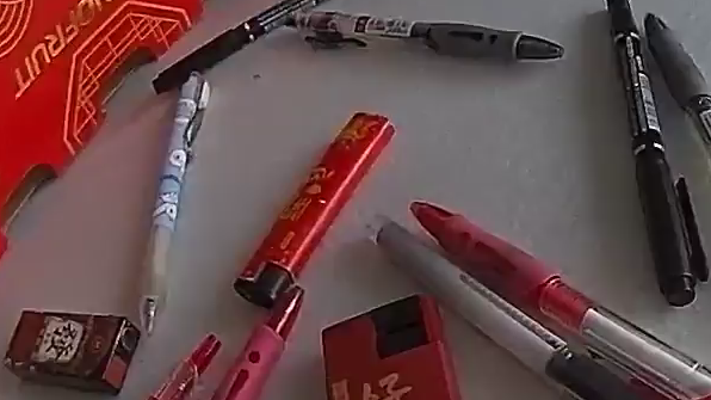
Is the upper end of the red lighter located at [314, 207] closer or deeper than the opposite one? deeper
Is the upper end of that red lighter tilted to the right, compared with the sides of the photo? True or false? true
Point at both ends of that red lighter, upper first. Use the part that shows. [383, 116] and [249, 302]
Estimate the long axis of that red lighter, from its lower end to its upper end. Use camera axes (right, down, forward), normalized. x=0.53, y=-0.72, z=0.45
